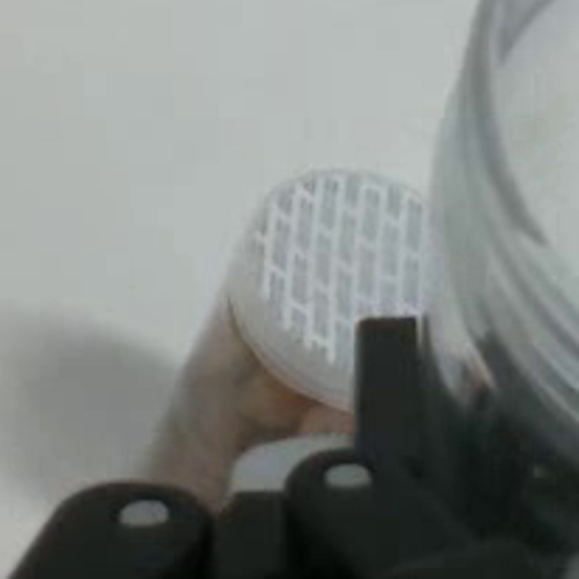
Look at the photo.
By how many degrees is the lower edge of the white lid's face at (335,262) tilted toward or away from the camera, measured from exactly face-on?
36 degrees toward.
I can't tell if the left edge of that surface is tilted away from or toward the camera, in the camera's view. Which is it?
Toward.
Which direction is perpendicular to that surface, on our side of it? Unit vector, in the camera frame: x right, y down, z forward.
x=0.31, y=-0.55, z=-0.78
